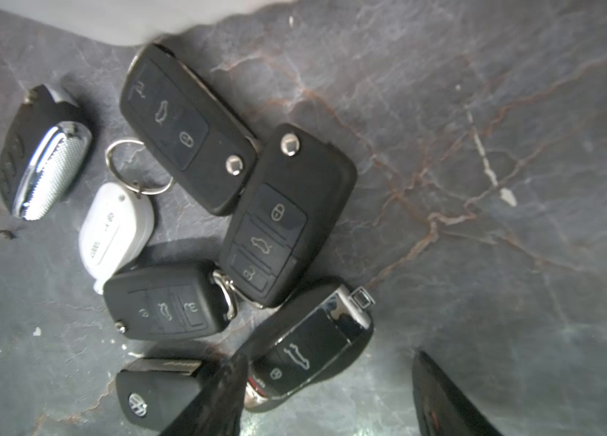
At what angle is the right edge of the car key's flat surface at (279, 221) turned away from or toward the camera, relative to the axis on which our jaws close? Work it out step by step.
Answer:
Normal (right, down, forward): x=-0.40, y=0.21, z=-0.89
Line between the fingertips: x=0.99, y=0.01, z=-0.12
Result: 17 degrees toward.
